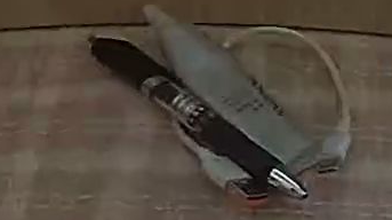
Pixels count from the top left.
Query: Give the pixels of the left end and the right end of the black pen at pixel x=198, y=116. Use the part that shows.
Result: x=94, y=33 and x=302, y=201
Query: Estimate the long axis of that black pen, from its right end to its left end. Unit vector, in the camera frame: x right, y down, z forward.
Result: x=-0.62, y=-0.50, z=0.61
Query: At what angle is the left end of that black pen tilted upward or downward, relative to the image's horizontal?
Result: 39 degrees up
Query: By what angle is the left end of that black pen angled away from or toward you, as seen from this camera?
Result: 39 degrees away
